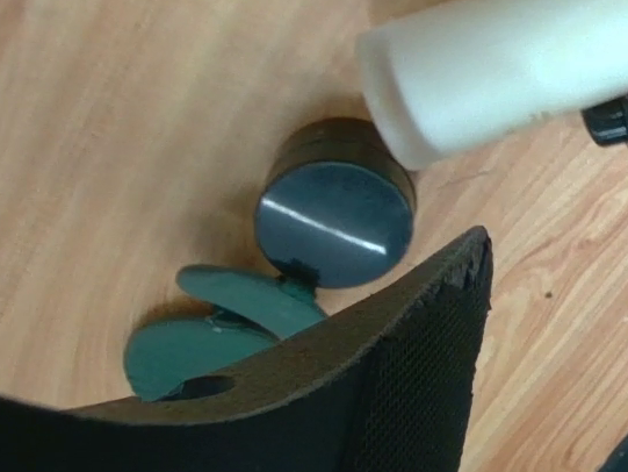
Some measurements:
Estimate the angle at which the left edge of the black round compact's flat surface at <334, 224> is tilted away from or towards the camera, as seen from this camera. 7° away from the camera
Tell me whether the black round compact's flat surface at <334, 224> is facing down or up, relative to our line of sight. Down
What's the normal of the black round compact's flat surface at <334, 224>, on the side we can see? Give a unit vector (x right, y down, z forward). [-0.13, 0.52, -0.84]
